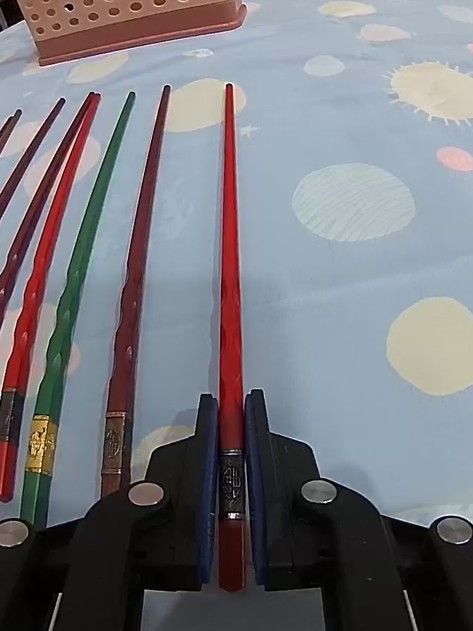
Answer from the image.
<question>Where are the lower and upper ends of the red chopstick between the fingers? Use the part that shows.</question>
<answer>x=233, y=591 and x=228, y=84</answer>
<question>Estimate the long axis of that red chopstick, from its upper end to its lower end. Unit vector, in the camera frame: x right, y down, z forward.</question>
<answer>x=0.02, y=0.82, z=-0.57</answer>
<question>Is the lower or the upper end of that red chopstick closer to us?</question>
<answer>the lower end</answer>
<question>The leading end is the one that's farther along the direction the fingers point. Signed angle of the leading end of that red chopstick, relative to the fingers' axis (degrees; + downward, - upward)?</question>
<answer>-39</answer>
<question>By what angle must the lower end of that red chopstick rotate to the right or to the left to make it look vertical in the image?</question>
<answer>turn it 1° to the left</answer>
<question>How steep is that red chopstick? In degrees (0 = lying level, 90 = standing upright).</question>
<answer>3°</answer>
